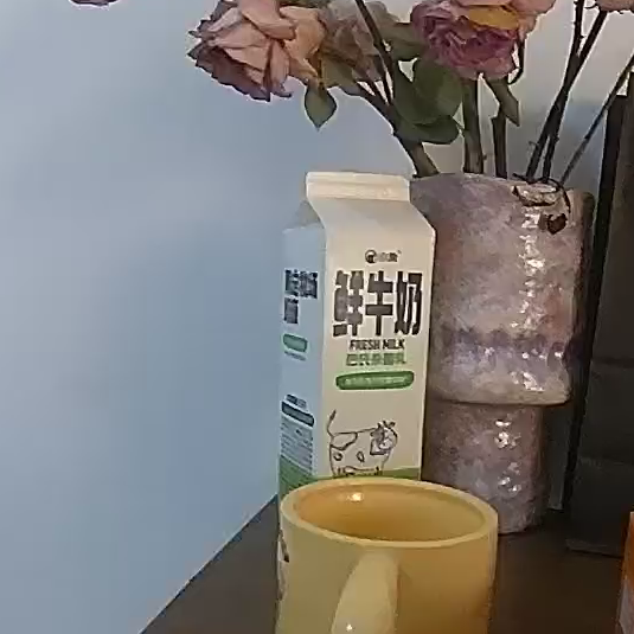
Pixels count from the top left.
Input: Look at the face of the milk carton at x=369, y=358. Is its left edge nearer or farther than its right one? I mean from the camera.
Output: Nearer.
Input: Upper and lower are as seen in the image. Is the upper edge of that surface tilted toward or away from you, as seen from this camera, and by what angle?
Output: 8 degrees toward me.
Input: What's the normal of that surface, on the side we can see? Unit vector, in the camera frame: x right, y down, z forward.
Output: x=0.36, y=0.08, z=-0.93
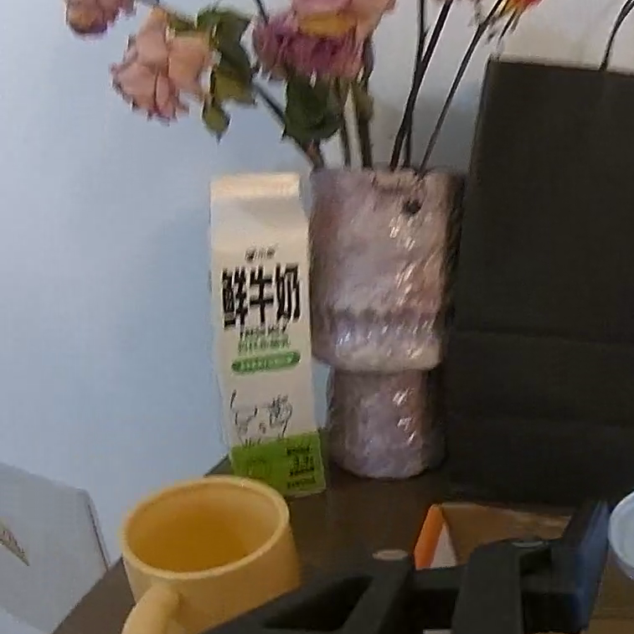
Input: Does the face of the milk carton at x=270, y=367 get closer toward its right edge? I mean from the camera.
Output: No.
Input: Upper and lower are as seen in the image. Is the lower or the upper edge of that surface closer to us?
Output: The upper edge.
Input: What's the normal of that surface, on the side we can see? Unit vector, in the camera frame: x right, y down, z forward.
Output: x=0.22, y=0.20, z=-0.96
